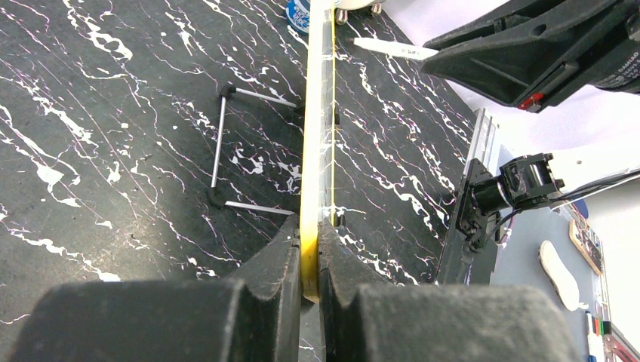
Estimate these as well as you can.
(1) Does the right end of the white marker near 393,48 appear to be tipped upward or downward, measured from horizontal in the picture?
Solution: Downward
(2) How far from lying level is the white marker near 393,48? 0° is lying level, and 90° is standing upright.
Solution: 31 degrees
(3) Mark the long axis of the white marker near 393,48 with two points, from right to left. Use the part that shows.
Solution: 436,56 and 352,41
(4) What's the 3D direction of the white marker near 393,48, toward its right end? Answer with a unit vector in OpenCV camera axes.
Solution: x=0.98, y=0.21, z=-0.07
